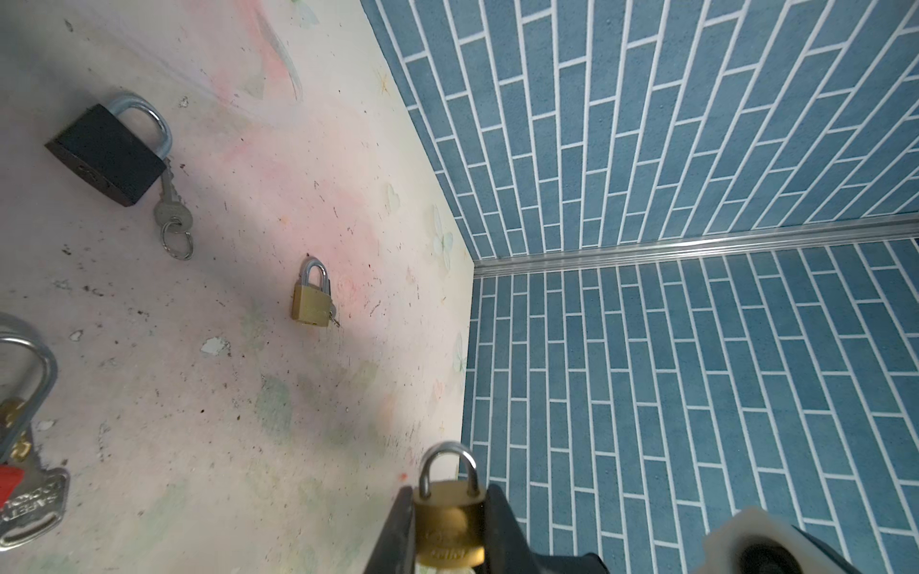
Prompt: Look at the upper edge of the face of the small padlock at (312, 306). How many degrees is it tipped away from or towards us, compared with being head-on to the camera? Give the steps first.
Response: Normal (right, down, forward): [0.94, -0.03, -0.34]
Result: 1 deg away

